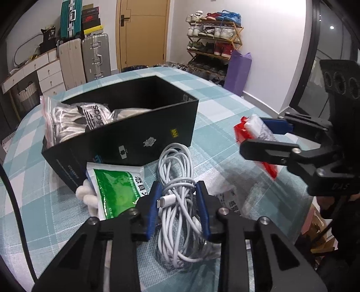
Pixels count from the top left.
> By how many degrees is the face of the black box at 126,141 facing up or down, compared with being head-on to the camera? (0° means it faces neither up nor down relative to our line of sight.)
38 degrees down.
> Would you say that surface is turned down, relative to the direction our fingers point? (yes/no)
Yes.
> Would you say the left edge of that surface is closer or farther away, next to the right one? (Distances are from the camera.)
Closer.
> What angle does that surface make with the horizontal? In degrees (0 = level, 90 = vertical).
89 degrees.
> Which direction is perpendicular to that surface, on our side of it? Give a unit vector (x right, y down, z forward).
[0.55, 0.61, -0.57]
